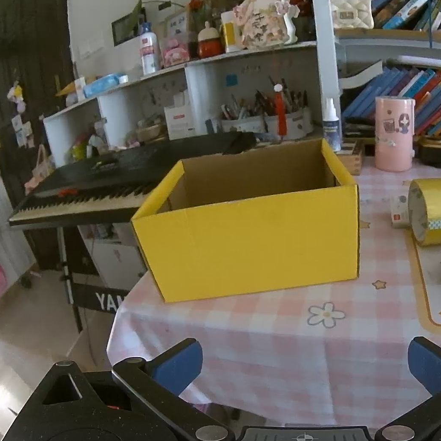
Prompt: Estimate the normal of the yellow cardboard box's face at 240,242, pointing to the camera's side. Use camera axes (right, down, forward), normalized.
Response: x=-0.12, y=0.47, z=-0.88

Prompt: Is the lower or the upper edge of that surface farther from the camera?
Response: Lower

